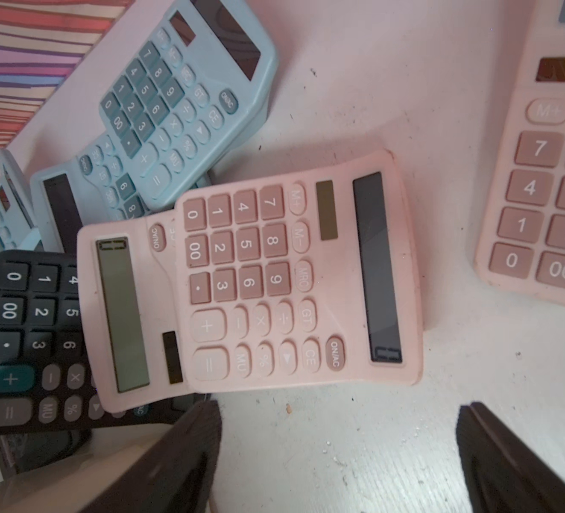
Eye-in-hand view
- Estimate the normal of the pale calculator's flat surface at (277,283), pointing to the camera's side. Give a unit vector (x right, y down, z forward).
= x=-0.36, y=-0.06, z=-0.93
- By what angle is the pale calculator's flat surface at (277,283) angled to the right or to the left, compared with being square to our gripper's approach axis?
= 10 deg to the left
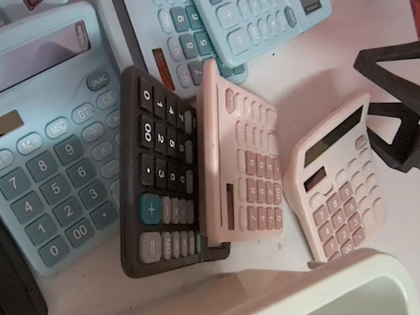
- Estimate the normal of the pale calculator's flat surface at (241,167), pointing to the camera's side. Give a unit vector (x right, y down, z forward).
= x=0.83, y=-0.11, z=-0.55
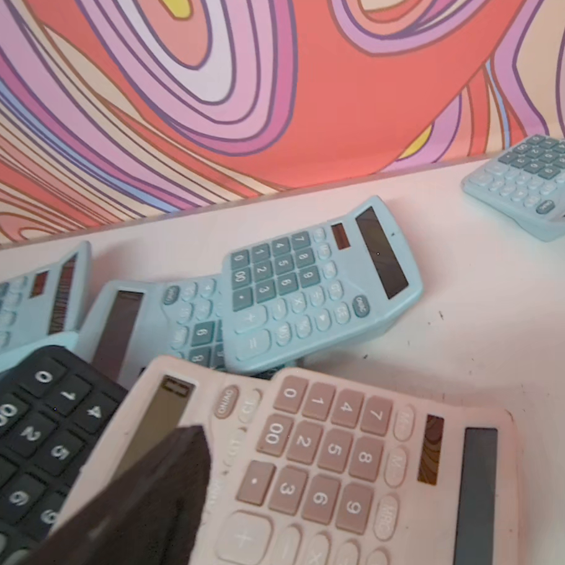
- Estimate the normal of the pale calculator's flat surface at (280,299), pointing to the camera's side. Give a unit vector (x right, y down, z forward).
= x=-0.28, y=-0.68, z=-0.68
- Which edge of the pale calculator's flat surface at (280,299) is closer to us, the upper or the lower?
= The lower edge
